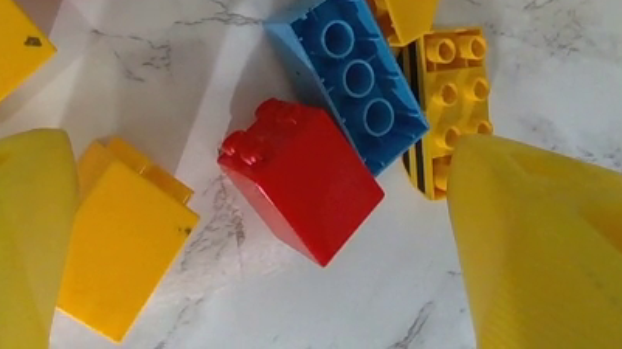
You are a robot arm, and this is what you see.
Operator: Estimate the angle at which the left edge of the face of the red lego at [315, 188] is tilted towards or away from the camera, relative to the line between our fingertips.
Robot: Towards the camera by 26°
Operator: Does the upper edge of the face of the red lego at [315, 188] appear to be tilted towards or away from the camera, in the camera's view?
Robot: Towards the camera
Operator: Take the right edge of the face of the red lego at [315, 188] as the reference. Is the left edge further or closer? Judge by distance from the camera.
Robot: Closer
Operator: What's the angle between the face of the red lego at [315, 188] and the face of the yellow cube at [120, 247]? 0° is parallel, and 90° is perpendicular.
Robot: 1°
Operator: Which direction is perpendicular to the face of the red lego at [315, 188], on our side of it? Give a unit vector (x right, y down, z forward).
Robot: x=0.50, y=0.21, z=-0.84
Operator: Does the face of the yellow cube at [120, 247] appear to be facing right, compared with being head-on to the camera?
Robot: Yep
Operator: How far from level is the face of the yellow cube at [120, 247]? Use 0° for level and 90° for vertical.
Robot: 1°
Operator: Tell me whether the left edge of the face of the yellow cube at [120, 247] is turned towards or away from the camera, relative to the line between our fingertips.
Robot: Towards the camera
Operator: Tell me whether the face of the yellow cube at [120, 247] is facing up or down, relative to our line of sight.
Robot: Down
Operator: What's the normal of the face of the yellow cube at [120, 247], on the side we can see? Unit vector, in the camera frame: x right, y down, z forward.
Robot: x=0.49, y=0.20, z=-0.85
